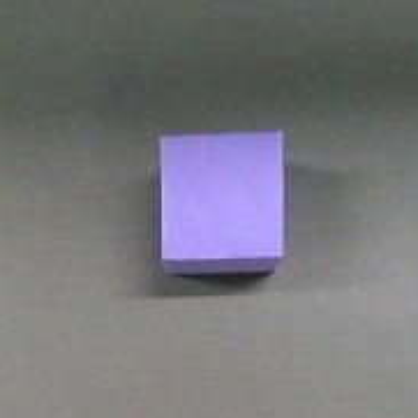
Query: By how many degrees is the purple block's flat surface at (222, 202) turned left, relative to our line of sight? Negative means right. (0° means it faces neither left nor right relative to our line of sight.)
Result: 2
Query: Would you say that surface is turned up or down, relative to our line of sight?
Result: Up
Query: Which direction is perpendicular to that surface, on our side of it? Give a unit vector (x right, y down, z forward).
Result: (-0.05, -0.16, -0.99)
